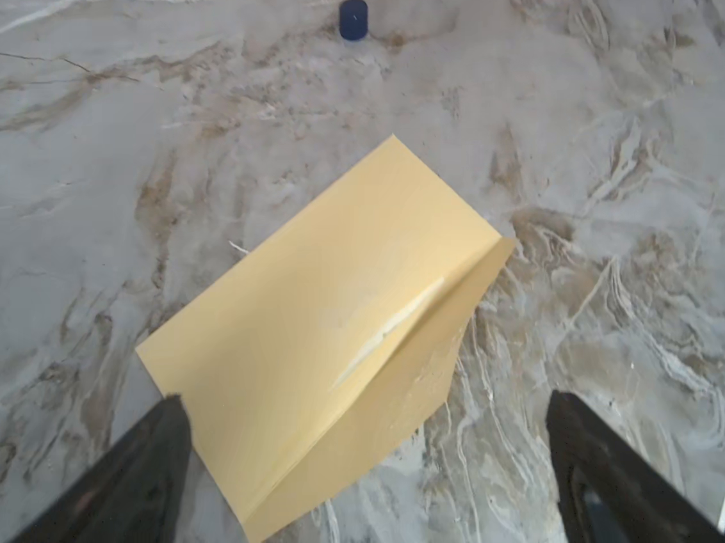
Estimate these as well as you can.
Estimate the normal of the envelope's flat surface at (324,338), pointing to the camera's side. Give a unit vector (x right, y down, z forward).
(0.02, -0.29, -0.96)
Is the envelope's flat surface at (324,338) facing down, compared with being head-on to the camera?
nope
